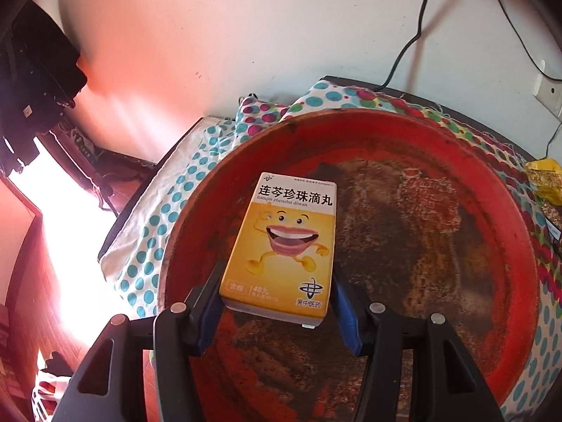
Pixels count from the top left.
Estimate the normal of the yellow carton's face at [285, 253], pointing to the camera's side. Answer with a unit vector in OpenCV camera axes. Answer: x=0.01, y=-0.62, z=-0.79
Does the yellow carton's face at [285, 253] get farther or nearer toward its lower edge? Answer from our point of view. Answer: Nearer.
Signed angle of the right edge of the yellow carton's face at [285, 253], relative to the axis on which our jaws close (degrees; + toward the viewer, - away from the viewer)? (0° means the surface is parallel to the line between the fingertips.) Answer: 1
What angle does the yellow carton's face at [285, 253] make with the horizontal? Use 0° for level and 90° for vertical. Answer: 9 deg.
